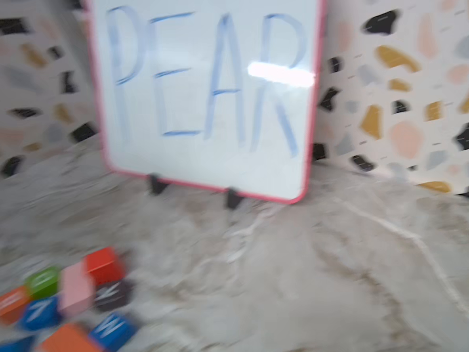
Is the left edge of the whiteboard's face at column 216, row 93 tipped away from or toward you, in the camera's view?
away
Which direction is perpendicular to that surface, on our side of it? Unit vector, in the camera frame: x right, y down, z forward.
x=-0.48, y=0.08, z=-0.87
